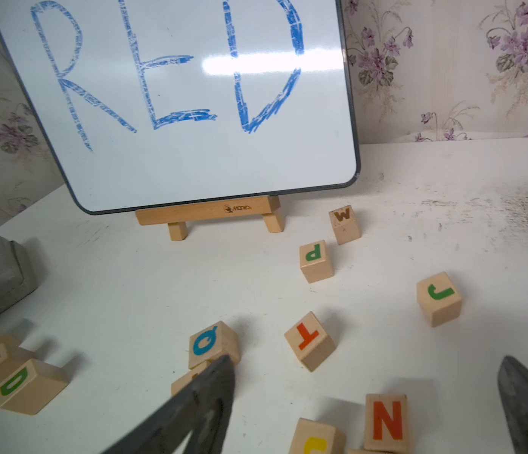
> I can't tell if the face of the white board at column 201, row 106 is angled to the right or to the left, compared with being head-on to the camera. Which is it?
left
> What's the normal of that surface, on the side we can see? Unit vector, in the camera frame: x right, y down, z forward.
x=-0.45, y=0.37, z=-0.81
